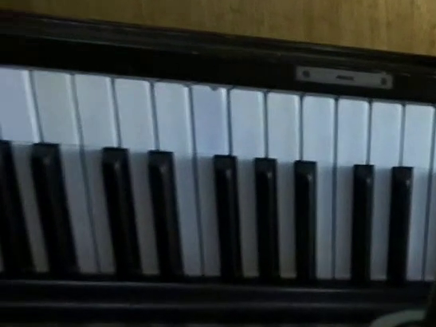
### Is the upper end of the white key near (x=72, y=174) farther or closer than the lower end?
Closer

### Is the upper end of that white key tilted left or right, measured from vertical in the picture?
Left

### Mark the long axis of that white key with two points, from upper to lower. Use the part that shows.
(x=50, y=71) and (x=92, y=273)

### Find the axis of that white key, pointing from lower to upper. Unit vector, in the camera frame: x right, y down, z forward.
x=-0.08, y=-0.96, z=-0.28

